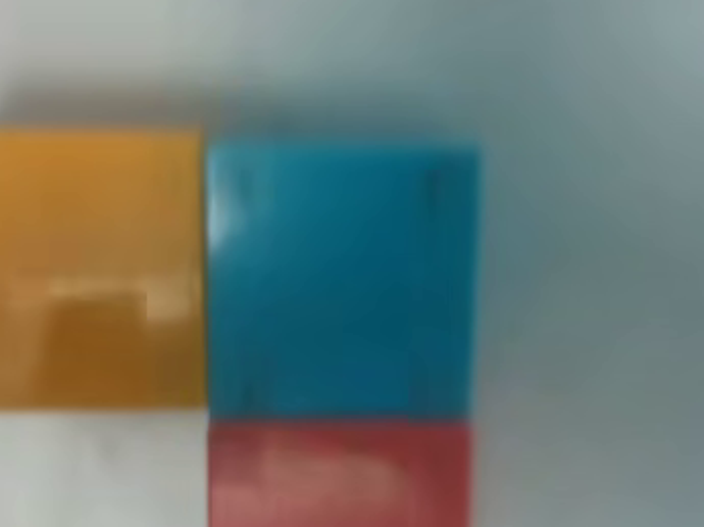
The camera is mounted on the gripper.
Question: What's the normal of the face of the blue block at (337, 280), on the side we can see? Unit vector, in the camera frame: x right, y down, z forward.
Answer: [0.04, 0.10, -0.99]

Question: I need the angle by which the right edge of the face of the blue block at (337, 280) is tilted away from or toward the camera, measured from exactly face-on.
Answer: 2° away from the camera

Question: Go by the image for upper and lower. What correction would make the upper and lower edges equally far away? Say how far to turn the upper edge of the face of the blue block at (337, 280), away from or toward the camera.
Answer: turn it 6° away from the camera

